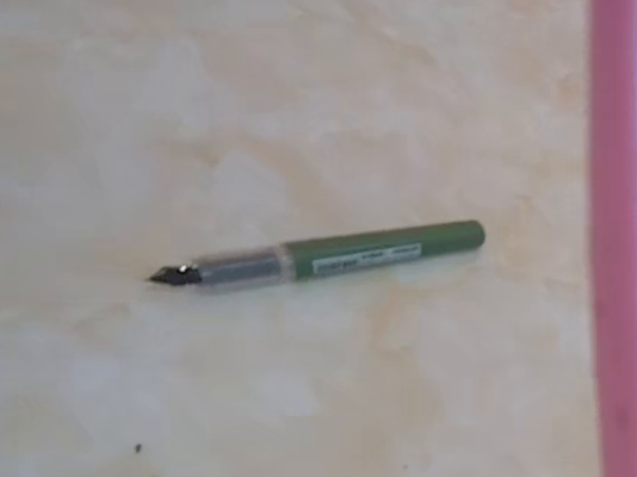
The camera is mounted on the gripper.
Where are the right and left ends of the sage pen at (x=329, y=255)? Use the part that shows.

(x=485, y=233) and (x=151, y=281)

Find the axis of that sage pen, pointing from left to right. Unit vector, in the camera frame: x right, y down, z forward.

x=0.93, y=-0.19, z=0.30

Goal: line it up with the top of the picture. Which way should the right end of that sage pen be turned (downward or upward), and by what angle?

Turn it down by 8°

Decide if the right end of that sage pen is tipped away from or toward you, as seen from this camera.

Away

